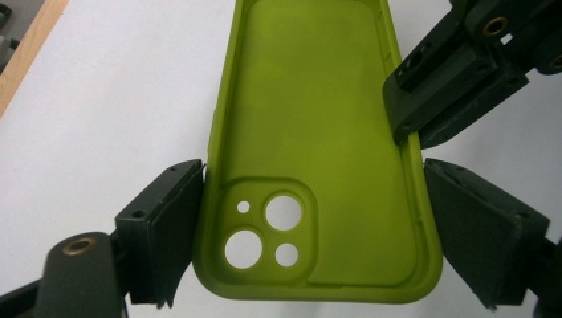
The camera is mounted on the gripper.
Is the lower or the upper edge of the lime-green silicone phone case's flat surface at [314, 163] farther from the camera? Upper.
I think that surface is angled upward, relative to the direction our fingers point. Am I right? Yes.
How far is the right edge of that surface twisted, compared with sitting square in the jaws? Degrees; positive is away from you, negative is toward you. -1
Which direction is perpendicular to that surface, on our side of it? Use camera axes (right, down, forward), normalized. [-0.01, -0.46, -0.89]
